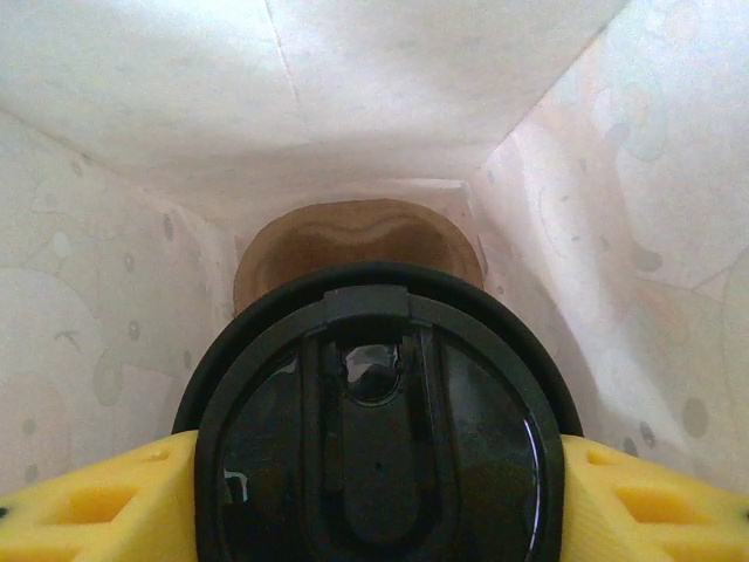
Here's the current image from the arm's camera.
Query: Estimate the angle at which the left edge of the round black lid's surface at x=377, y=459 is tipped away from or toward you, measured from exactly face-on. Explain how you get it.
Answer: Normal (right, down, forward): x=0.03, y=-0.37, z=-0.93
Result: toward me by 2 degrees
